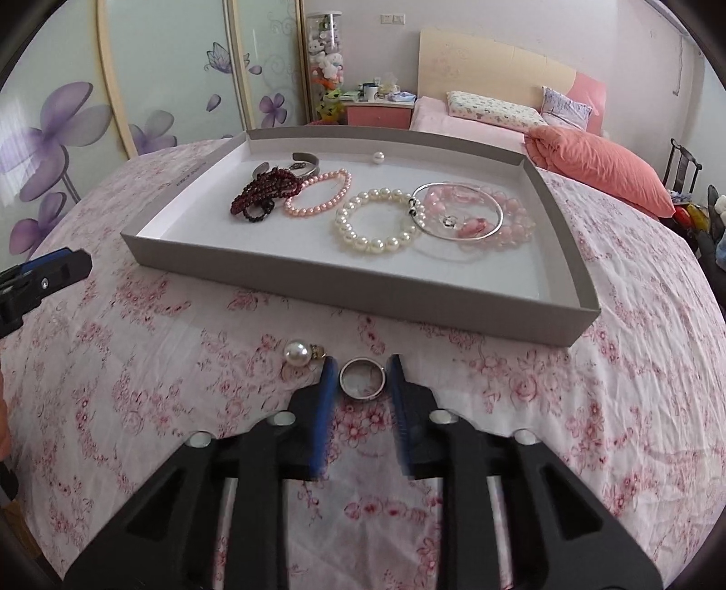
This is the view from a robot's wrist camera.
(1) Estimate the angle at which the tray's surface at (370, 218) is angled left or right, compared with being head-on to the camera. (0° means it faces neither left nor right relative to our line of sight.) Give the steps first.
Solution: Normal (right, down, forward): [-0.03, -0.61, -0.79]
Result: 1 degree left
